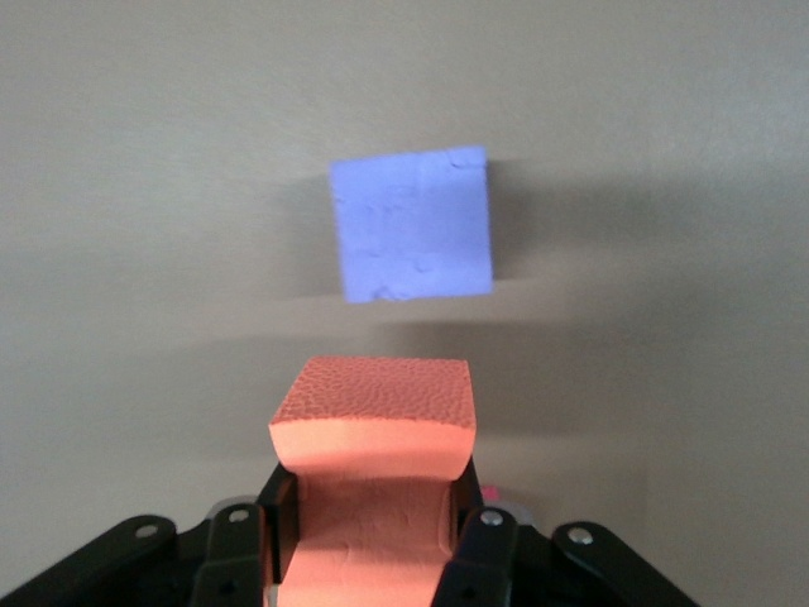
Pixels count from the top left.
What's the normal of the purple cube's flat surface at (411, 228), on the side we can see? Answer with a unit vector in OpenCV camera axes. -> x=-0.05, y=0.23, z=-0.97
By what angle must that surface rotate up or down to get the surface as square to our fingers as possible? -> turn it 9 degrees up
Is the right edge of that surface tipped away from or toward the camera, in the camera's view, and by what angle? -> 2 degrees toward the camera
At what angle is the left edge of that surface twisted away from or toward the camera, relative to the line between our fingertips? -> 2 degrees away from the camera
